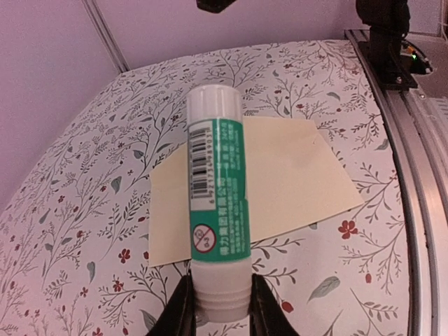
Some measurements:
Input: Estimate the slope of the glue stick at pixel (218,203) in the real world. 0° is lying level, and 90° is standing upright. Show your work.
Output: Ends: upper (213,84); lower (223,322)
Axis, lower to upper (right, down, forward): x=-0.05, y=-0.99, z=0.17
Up: x=-0.27, y=-0.66, z=-0.70
Result: 33 deg.
